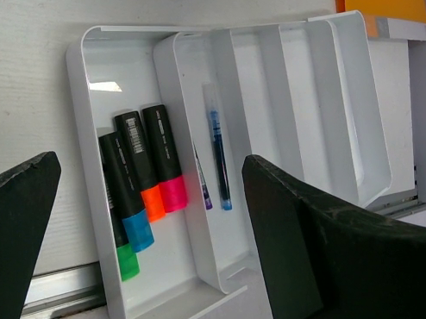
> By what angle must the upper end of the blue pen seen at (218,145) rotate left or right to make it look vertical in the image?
turn it right by 9°
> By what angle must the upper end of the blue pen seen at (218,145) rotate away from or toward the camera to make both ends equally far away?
turn it away from the camera by 6°
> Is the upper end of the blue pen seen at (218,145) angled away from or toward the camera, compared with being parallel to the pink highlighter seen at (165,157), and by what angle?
away by 2°
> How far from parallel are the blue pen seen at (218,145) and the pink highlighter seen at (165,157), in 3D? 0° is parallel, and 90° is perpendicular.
5°
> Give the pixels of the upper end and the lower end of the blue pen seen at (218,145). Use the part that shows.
(208,83) and (227,210)
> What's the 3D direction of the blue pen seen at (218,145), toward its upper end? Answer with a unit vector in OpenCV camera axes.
(-0.14, -0.98, -0.14)
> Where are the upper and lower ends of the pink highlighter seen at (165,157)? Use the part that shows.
(153,106) and (177,210)
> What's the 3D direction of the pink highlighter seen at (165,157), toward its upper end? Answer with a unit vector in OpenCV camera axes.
(-0.21, -0.96, -0.17)
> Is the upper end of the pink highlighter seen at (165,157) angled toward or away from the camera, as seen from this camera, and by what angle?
toward by 8°
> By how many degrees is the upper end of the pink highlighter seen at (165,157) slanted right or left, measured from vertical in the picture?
left by 13°
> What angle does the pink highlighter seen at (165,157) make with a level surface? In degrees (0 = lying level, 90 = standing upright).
3°
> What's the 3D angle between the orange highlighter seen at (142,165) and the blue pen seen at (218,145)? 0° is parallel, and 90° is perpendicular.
9°
